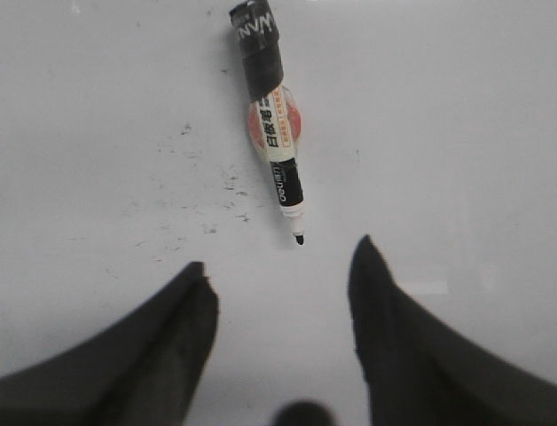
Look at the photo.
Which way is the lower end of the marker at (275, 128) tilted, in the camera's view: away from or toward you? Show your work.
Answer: Ends: lower (299, 244); upper (248, 0)
Axis, upper to lower (right, down, forward): x=0.19, y=0.85, z=0.49
Result: Away
